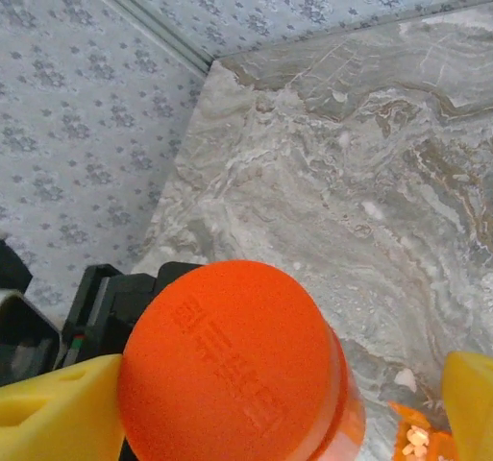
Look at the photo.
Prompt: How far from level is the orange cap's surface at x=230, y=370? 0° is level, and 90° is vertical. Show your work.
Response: Normal (right, down, forward): [-0.30, -0.52, -0.80]
Up: [-0.67, -0.30, -0.68]
Result: 26 degrees

